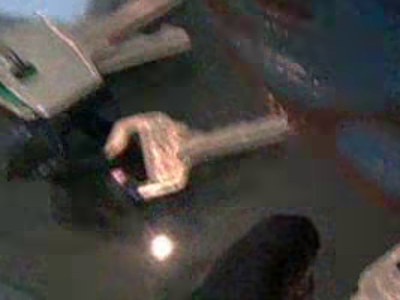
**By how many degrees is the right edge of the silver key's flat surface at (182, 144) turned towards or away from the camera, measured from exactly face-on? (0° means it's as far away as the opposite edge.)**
towards the camera by 6 degrees

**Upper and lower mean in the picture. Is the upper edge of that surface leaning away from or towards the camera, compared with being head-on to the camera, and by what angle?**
away from the camera by 21 degrees

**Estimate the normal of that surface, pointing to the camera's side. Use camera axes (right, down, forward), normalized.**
(-0.07, -0.35, -0.93)

